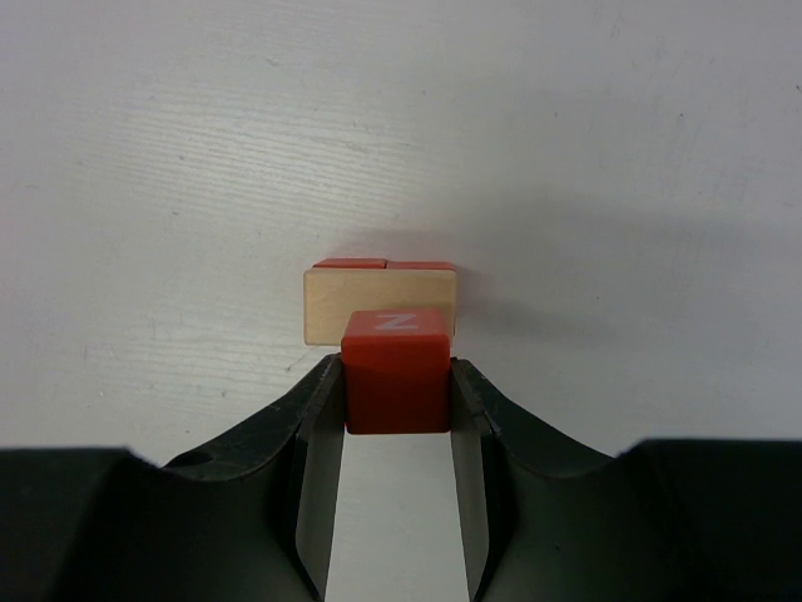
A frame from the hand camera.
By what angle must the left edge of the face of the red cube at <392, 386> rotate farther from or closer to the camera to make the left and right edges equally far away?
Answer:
Turn it 2° closer to the camera.
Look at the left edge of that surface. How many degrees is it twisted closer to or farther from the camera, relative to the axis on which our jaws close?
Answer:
0°.
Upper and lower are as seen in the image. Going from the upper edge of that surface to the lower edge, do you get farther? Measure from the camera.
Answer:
Yes.
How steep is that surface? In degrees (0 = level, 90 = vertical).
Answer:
2°.
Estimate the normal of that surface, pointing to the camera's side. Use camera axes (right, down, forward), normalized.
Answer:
(-0.02, 0.21, -0.98)
